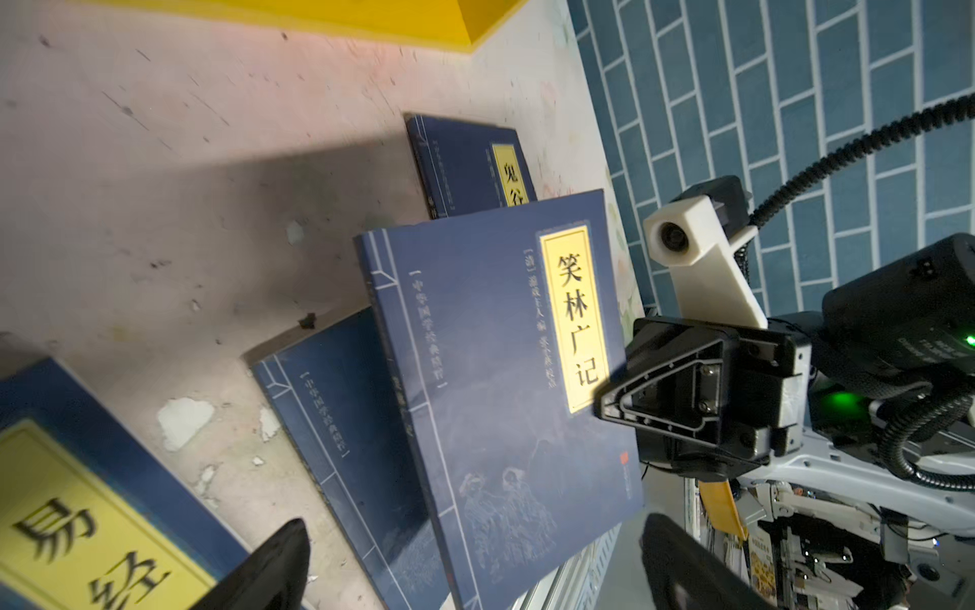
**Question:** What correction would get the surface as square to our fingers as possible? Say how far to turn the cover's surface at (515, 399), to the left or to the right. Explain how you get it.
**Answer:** Normal (right, down, forward): x=0.47, y=0.01, z=-0.88
Fingers: x=-0.03, y=-0.40, z=0.92
Result: turn it 28 deg to the left

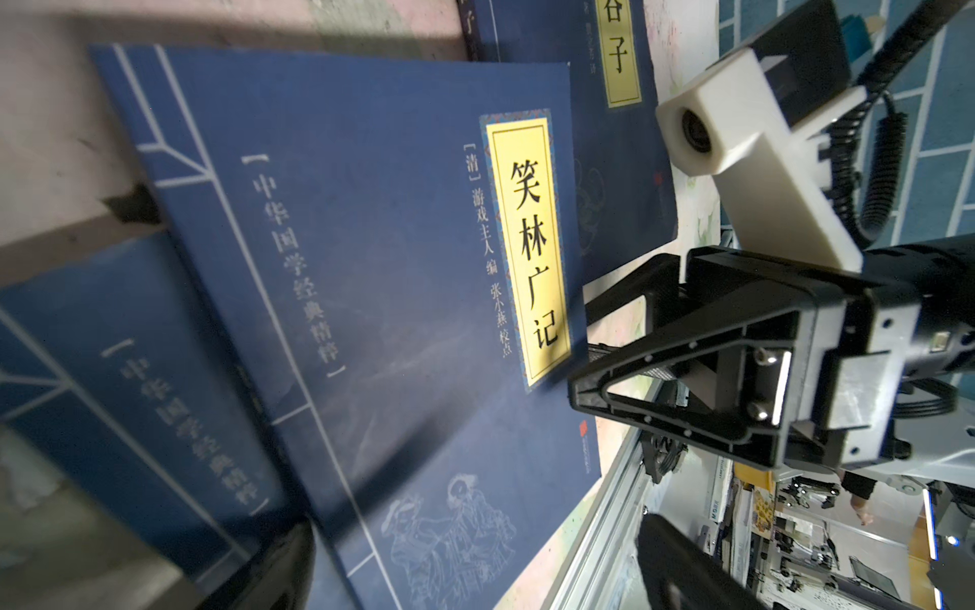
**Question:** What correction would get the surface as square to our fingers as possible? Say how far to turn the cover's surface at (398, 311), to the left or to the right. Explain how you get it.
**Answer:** Normal (right, down, forward): x=0.67, y=0.11, z=-0.74
Fingers: x=-0.03, y=-0.40, z=0.92
Result: turn it 41 deg to the left

